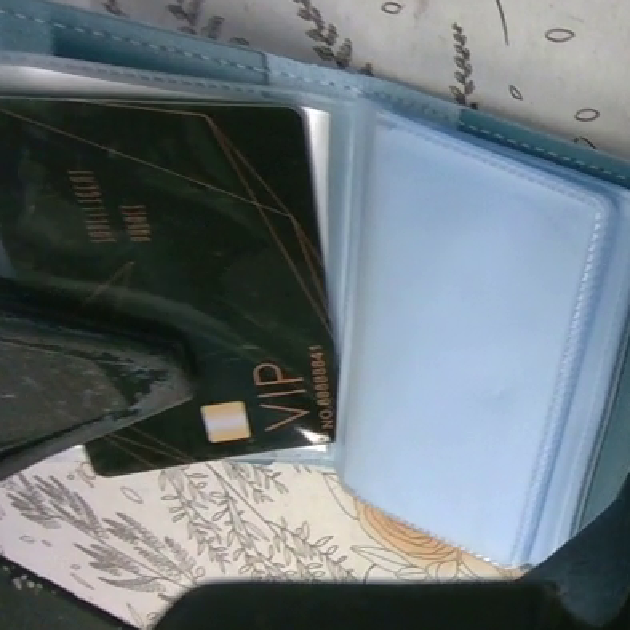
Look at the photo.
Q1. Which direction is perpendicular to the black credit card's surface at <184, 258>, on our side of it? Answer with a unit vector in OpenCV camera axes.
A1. [-0.15, 0.36, -0.92]

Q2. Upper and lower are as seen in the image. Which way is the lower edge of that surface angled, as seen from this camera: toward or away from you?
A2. Away.

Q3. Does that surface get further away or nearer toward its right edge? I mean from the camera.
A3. Nearer.

